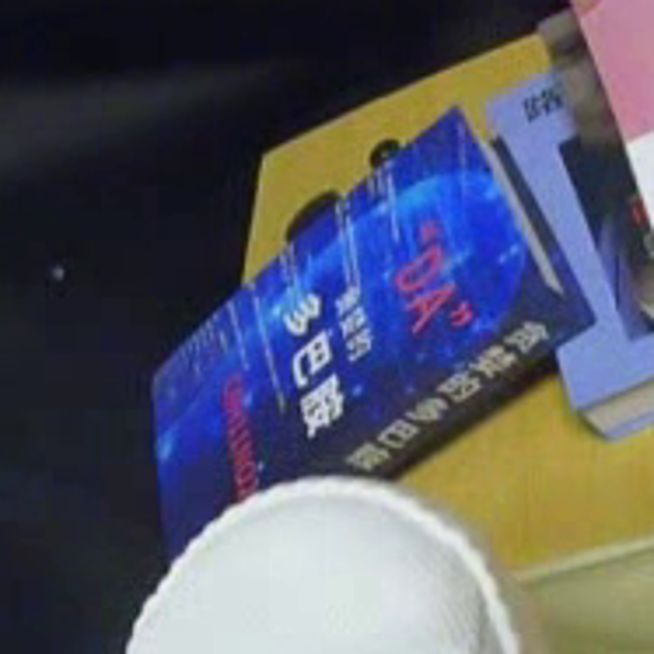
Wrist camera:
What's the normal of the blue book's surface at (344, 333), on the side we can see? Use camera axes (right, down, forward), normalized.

[-0.73, -0.43, -0.53]

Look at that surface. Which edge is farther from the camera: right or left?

the left edge

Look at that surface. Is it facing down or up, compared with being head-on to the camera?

up

